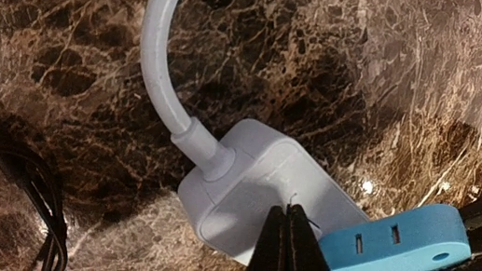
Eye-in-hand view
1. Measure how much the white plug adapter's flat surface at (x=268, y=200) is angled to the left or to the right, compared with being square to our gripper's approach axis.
right by 33°
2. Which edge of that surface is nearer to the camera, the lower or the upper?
upper
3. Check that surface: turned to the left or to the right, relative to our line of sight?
right
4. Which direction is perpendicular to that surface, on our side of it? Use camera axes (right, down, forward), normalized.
x=0.41, y=0.33, z=-0.85
